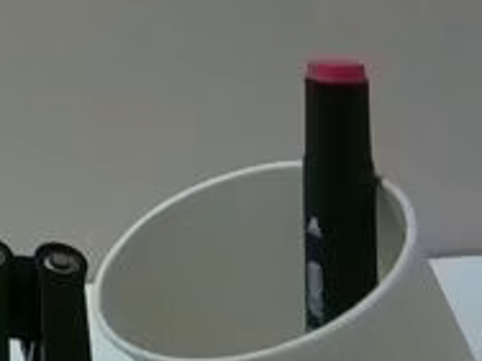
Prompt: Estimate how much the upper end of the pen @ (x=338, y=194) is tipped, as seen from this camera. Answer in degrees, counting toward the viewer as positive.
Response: 12

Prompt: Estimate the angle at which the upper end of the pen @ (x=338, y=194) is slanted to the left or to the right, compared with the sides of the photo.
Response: left by 1 degree

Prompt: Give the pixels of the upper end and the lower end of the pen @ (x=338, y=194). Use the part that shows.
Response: (x=336, y=61) and (x=341, y=335)

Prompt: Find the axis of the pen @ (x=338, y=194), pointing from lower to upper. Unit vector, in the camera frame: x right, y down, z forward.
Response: (0.05, -0.98, -0.19)

